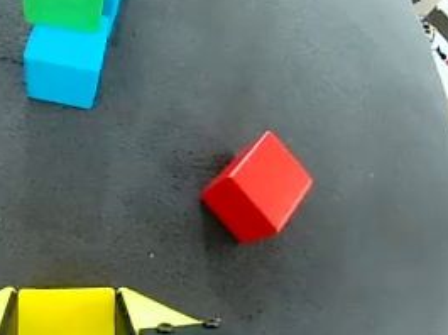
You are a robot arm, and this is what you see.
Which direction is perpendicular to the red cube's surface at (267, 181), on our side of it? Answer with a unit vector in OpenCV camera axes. x=0.42, y=-0.34, z=-0.84
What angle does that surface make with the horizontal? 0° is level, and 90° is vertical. 1°.
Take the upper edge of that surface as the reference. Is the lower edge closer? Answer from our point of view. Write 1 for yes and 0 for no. 1
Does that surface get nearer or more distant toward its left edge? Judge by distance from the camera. Nearer.
